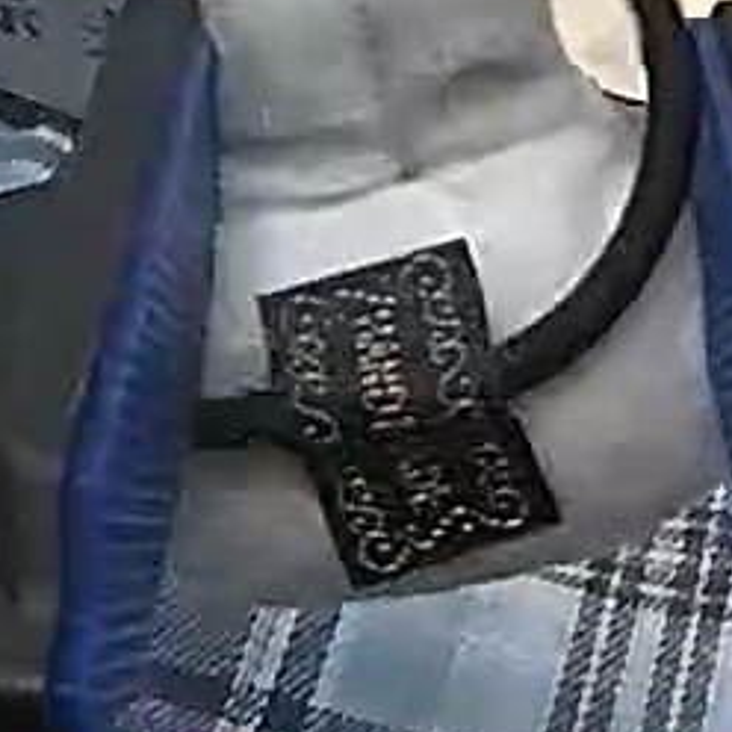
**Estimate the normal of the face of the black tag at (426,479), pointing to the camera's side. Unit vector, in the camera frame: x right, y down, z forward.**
x=-0.01, y=0.55, z=-0.84

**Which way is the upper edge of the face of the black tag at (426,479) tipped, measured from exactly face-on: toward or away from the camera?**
Toward

